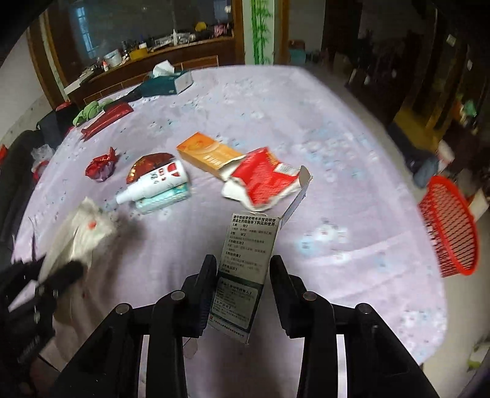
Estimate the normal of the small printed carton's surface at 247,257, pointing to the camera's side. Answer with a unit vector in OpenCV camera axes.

[-0.49, -0.40, -0.77]

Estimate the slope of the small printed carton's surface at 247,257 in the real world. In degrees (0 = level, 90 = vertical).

28°

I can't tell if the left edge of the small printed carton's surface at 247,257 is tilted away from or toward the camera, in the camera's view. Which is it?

away from the camera

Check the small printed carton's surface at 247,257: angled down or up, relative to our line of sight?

up

